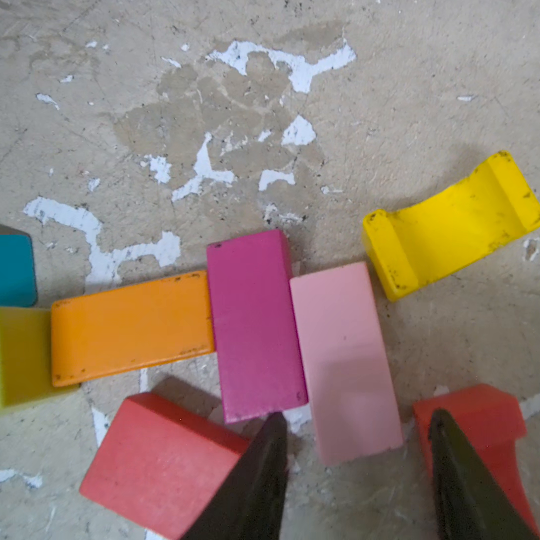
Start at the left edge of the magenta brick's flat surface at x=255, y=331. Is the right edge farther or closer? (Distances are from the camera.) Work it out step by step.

Normal (right, down, forward): [-0.23, -0.14, -0.96]
Result: closer

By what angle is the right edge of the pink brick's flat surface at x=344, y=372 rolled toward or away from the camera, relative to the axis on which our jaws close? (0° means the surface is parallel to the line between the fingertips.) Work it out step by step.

Normal (right, down, forward): [-0.27, -0.15, -0.95]
Line between the fingertips: [0.97, 0.01, -0.24]
Result: 2 degrees toward

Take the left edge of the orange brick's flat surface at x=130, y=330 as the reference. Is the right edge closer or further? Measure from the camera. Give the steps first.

Normal (right, down, forward): [-0.20, -0.13, -0.97]
Result: closer

